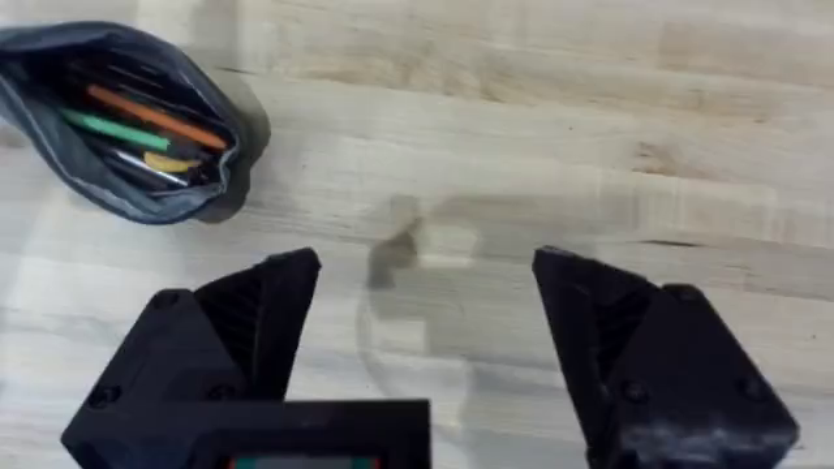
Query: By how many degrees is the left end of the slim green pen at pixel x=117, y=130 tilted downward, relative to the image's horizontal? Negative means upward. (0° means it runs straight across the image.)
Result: -17
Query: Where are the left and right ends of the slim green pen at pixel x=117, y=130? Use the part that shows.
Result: x=59, y=113 and x=170, y=146
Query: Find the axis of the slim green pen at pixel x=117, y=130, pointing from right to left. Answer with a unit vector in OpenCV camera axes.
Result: [-0.96, -0.29, 0.00]
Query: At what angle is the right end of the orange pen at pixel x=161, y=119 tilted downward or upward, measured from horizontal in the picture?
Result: Down by 23°
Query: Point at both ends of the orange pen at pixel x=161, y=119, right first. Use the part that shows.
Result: x=226, y=146 and x=87, y=88
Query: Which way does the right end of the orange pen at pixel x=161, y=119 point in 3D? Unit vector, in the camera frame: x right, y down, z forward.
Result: [0.92, 0.38, 0.00]
